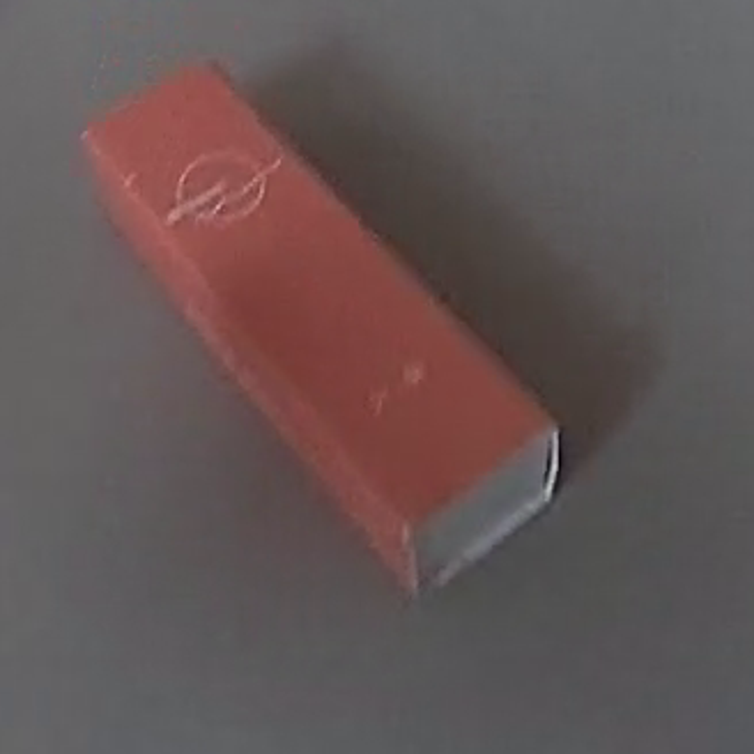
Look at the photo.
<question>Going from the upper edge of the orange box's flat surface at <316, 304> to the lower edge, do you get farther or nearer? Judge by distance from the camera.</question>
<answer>nearer</answer>
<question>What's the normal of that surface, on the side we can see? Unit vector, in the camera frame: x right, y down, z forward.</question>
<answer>x=-0.10, y=-0.45, z=-0.89</answer>
